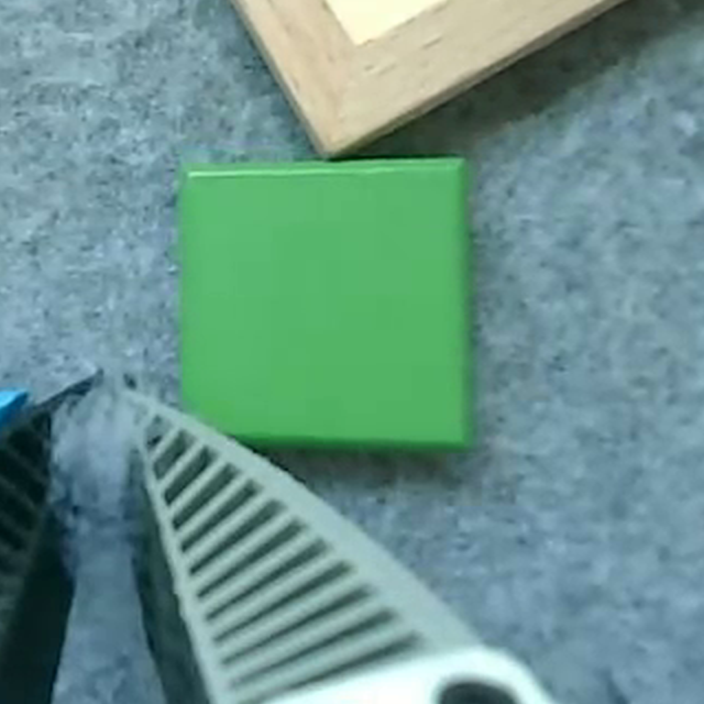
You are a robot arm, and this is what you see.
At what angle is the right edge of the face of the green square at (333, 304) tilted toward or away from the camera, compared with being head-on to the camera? toward the camera by 1 degree
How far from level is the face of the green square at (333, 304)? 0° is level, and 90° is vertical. 1 degree
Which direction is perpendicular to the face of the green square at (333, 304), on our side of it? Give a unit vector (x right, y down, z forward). [0.00, 0.02, -1.00]
